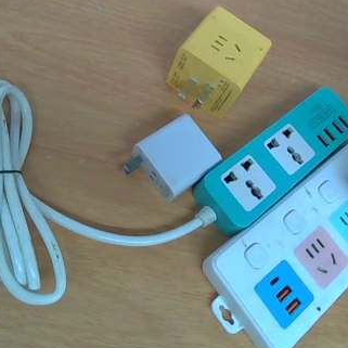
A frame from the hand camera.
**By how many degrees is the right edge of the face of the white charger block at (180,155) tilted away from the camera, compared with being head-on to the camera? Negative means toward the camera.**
14

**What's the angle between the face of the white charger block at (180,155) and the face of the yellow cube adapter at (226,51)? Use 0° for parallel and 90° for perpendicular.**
1 deg

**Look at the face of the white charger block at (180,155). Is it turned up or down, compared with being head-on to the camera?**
up

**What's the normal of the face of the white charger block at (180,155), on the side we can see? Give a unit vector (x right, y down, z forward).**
[0.21, -0.31, -0.93]

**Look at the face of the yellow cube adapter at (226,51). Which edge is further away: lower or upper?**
upper

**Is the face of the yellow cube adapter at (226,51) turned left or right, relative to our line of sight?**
right

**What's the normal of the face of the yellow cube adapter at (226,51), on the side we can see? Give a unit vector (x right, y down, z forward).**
[0.22, -0.32, -0.92]

